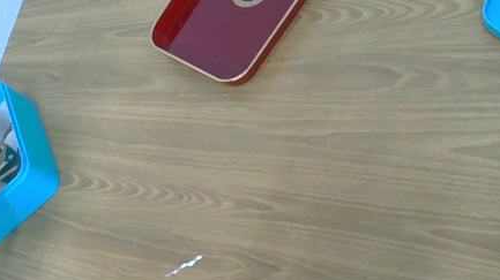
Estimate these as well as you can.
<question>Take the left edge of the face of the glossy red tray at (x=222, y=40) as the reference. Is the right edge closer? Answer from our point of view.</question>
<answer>Yes.</answer>
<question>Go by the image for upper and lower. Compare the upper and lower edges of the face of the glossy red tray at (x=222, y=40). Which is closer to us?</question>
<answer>Lower.</answer>
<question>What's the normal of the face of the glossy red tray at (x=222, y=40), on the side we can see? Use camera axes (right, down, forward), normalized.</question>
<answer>[-0.42, -0.41, -0.81]</answer>
